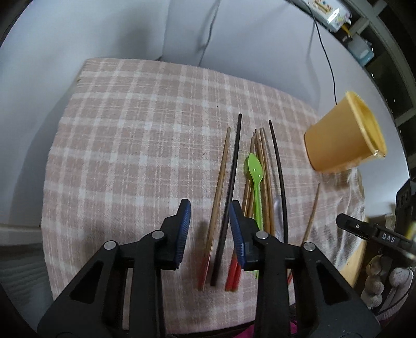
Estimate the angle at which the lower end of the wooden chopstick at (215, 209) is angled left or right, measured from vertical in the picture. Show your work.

Ends: lower (199, 290); upper (229, 127)
Result: left by 10 deg

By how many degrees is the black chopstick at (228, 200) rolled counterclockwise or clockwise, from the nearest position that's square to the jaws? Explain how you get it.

Ends: upper (240, 113); lower (212, 286)
Axis, lower to upper (right, down, forward): [0.18, -0.92, 0.33]
Fingers: [-0.01, -0.29, 0.96]
Result: clockwise by 13 deg

